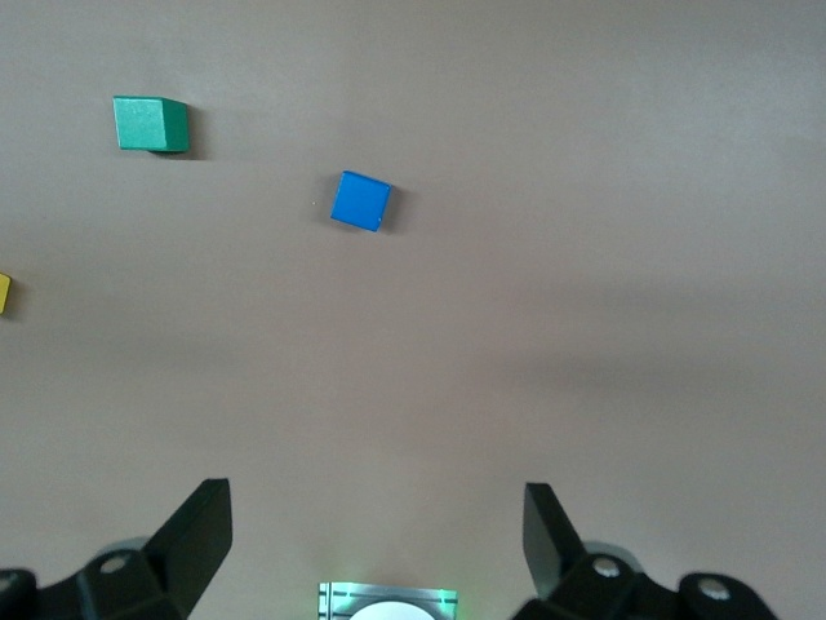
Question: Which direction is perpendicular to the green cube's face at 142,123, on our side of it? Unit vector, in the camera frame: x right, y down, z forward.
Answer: (0.02, 0.29, -0.96)

